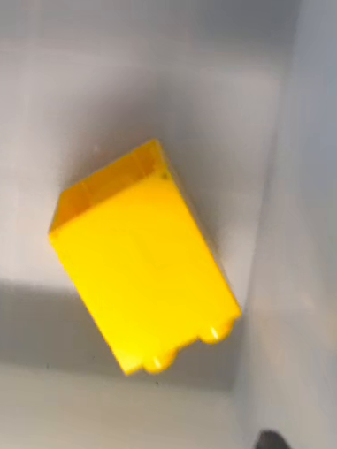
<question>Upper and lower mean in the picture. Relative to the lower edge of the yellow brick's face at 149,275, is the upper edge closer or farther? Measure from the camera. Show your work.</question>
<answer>Normal (right, down, forward): (0.14, 0.32, -0.94)
Result: closer</answer>
